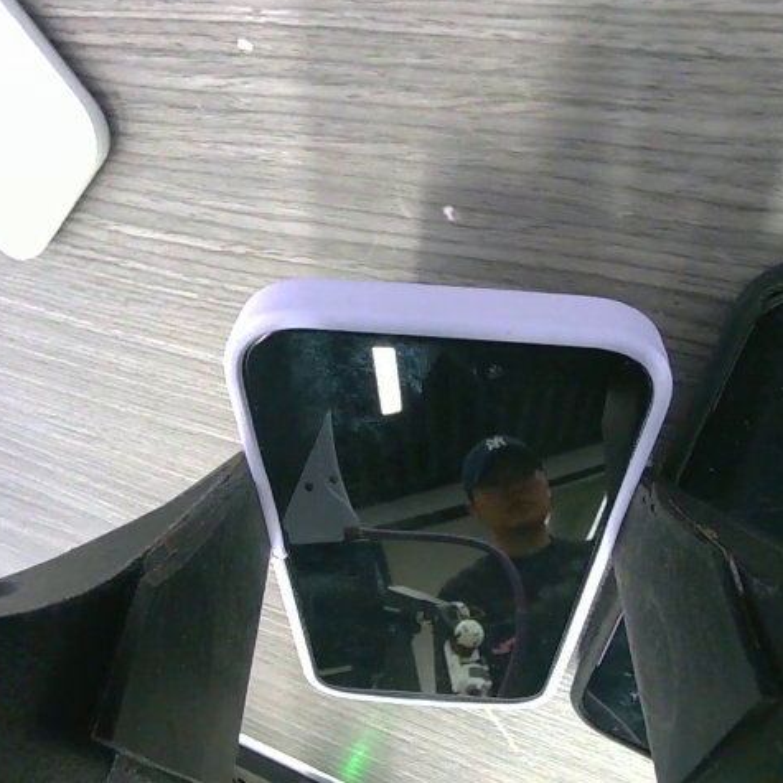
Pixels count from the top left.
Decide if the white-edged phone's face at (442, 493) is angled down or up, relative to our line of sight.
Down

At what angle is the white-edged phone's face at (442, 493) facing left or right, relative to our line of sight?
Left by 5°

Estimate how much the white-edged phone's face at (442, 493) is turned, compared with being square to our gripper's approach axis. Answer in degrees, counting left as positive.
3

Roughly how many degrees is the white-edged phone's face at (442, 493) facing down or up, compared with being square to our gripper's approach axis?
Up by 10°

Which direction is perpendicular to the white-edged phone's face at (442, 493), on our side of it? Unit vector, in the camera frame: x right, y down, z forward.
[-0.12, 0.64, -0.76]

